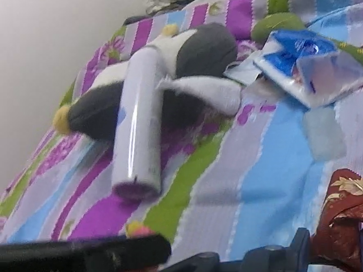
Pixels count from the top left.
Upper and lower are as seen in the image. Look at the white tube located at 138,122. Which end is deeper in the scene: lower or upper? upper
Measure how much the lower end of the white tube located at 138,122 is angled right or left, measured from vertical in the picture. left by 5 degrees
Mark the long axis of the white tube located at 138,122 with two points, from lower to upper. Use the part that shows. 136,199 and 149,46
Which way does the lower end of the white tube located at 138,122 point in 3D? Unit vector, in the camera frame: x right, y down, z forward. x=0.02, y=0.84, z=-0.54
